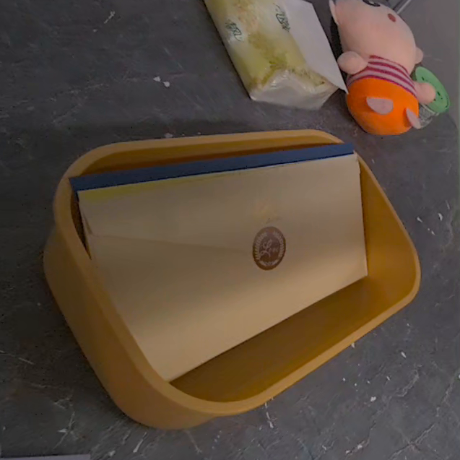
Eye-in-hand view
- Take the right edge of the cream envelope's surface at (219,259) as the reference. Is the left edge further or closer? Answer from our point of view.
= Closer
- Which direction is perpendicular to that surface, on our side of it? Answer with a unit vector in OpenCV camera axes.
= x=0.63, y=0.06, z=-0.78
